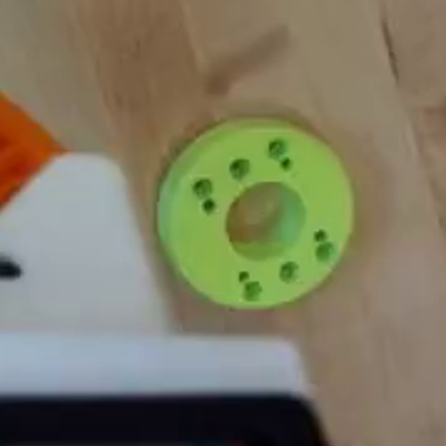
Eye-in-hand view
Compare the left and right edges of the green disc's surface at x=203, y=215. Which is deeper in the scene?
the right edge
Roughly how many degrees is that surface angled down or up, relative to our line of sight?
23° down
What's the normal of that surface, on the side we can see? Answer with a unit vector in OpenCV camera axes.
x=0.40, y=0.36, z=-0.84
